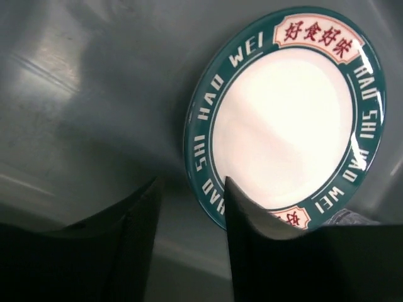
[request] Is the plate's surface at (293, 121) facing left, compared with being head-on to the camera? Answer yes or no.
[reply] no
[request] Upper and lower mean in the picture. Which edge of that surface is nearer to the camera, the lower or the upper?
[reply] the upper edge
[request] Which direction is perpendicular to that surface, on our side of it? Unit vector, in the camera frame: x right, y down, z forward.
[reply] [0.26, 0.31, -0.92]
